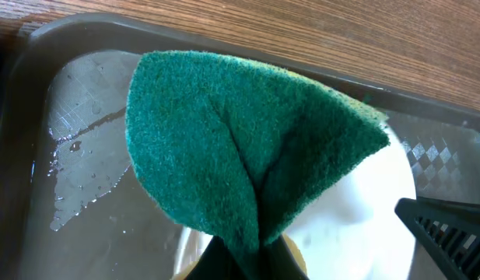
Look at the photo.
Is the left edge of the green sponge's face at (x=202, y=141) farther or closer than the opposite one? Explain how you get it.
Normal (right, down, forward): x=-0.10, y=0.06, z=-0.99
Result: Farther
